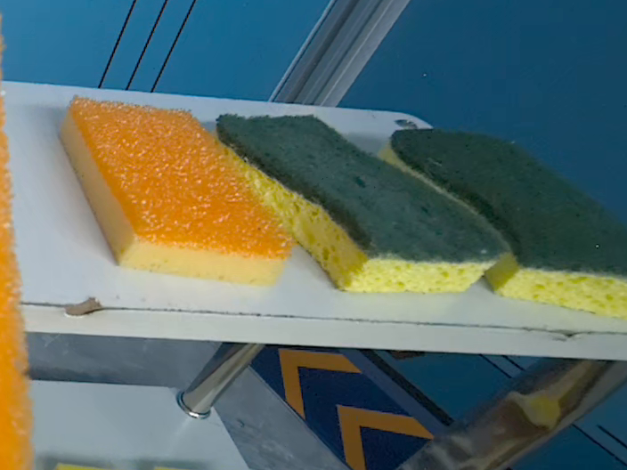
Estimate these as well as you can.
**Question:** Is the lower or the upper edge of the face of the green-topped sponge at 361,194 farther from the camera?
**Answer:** upper

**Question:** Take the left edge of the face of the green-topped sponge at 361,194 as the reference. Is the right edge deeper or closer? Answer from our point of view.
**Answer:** deeper

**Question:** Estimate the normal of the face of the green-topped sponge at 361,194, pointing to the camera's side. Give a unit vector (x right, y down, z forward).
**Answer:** x=0.47, y=-0.77, z=-0.44

